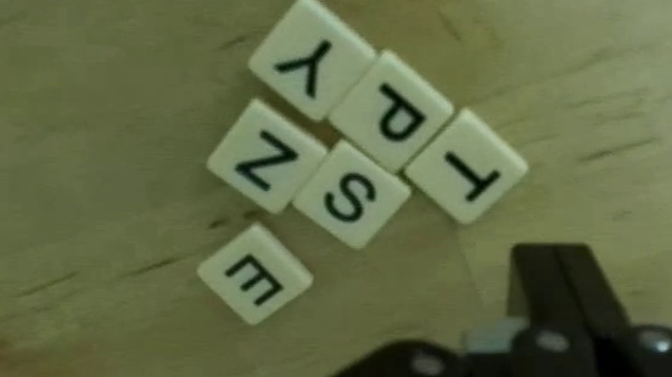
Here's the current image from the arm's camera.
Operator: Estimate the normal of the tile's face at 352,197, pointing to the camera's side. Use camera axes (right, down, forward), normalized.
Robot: [-0.09, 0.41, -0.91]
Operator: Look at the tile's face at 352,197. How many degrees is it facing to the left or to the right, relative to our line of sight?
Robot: to the left by 5 degrees
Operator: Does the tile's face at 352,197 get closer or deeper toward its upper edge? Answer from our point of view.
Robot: closer
